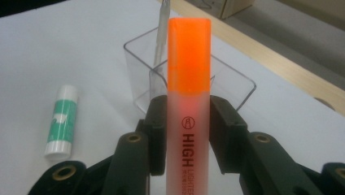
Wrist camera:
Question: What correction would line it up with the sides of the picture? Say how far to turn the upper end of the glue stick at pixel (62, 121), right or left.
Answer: Turn it left by 8°.

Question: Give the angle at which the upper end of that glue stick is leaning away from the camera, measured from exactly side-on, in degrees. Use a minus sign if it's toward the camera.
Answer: 30

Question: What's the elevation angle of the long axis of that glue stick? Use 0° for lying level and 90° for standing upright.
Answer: 1°.

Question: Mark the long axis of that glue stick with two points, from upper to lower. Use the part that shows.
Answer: (68, 85) and (57, 159)

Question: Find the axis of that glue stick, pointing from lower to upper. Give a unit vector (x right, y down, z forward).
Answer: (-0.22, -0.81, 0.55)

